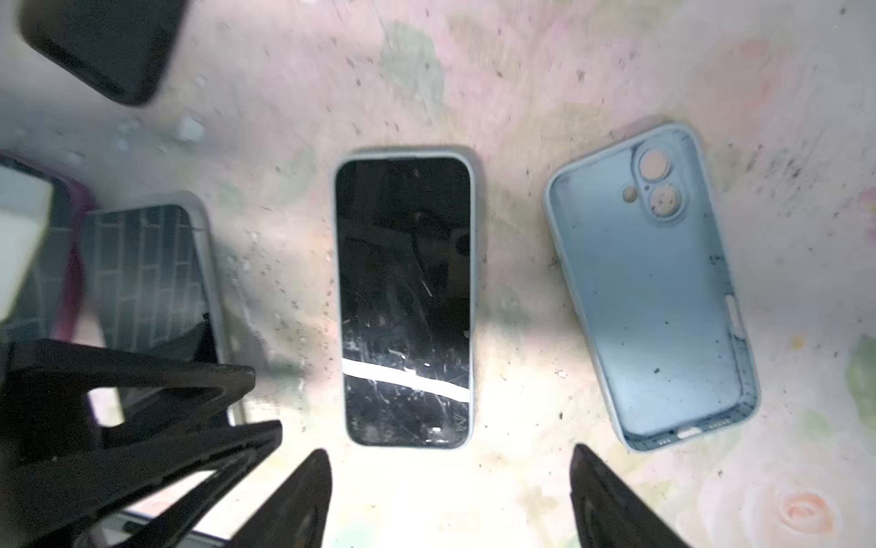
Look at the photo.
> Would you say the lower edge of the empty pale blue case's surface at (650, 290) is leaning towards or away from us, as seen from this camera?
away
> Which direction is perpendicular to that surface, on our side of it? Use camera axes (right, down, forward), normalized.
(-0.08, 0.08, -0.99)
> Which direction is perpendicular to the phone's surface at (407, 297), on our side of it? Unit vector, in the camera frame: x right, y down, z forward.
(-0.08, 0.12, -0.99)
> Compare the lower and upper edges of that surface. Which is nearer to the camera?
upper
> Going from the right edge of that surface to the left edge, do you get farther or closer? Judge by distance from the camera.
farther
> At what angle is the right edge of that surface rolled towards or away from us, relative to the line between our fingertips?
towards by 4°
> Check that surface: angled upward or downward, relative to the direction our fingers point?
up
